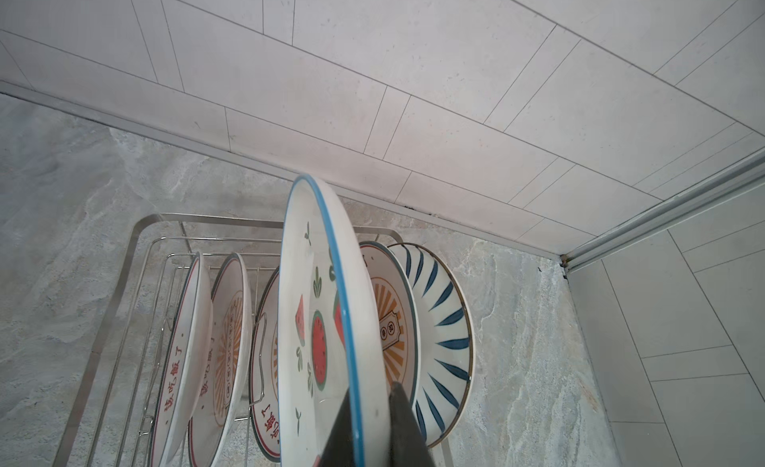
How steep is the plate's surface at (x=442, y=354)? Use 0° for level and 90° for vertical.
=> 79°
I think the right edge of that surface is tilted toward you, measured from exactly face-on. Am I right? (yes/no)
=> yes
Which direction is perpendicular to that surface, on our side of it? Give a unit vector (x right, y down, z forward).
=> (-0.85, -0.22, -0.48)
